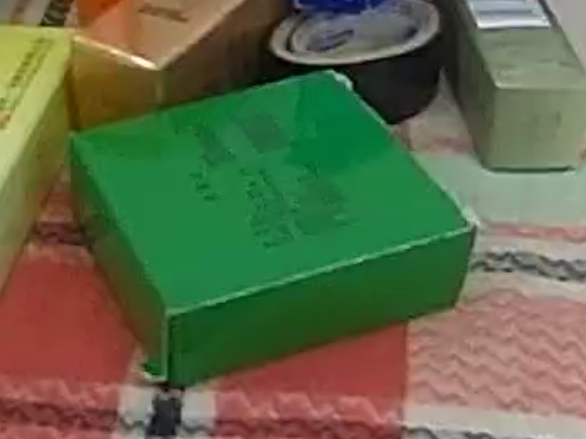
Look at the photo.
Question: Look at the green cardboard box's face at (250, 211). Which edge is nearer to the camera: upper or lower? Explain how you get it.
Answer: Normal (right, down, forward): x=0.00, y=-0.76, z=-0.64
Result: lower

